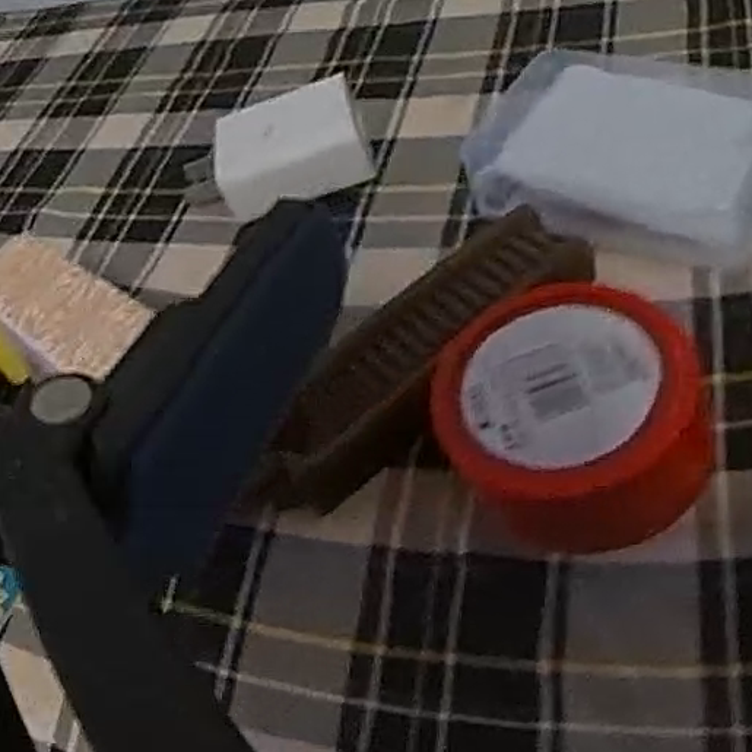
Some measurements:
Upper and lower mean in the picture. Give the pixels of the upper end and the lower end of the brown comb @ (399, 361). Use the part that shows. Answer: (537, 197) and (262, 522)
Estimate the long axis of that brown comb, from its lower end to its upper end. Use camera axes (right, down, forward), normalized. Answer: (0.63, -0.74, 0.24)
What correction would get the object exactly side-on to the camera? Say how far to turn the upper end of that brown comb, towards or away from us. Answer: turn it 17 deg towards us
